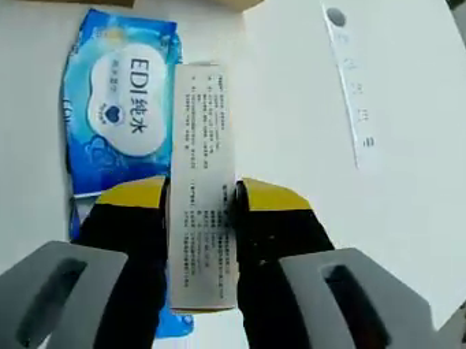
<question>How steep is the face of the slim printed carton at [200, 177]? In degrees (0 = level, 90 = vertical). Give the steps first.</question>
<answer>Normal (right, down, forward): [0.18, -0.22, -0.96]
Up: [0.37, -0.05, -0.93]
Result: 15 deg.</answer>
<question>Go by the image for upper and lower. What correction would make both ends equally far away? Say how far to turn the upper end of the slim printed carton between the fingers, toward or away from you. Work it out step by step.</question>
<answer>Ends: upper [200, 63]; lower [202, 314]
Axis, lower to upper (right, down, forward): [-0.05, -0.98, 0.21]
Result: Turn it 11 deg toward me.</answer>
